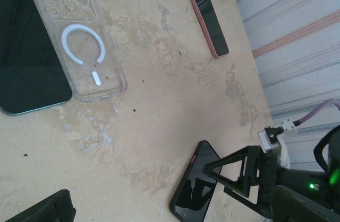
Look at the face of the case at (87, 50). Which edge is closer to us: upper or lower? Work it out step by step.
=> Normal (right, down, forward): (0.68, -0.25, -0.69)
Result: the lower edge
